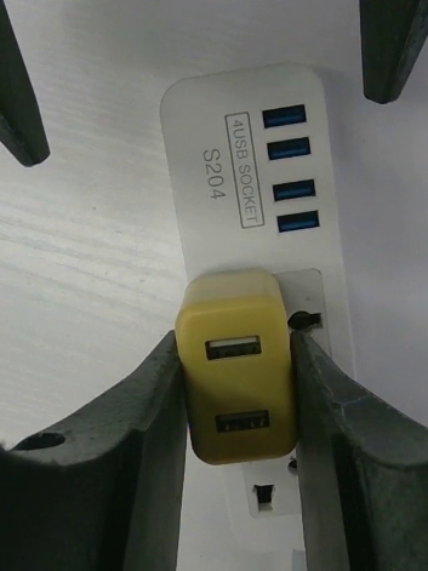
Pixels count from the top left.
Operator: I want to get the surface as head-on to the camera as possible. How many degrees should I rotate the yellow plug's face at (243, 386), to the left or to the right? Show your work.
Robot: Normal (right, down, forward): x=-0.06, y=0.14, z=-0.99
Result: 0°.
